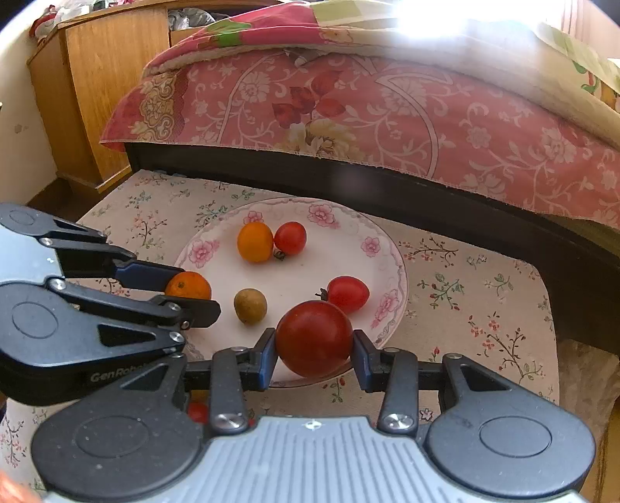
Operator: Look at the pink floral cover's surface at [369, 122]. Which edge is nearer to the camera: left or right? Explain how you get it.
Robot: Normal (right, down, forward): x=-0.38, y=0.35, z=-0.85
Result: right
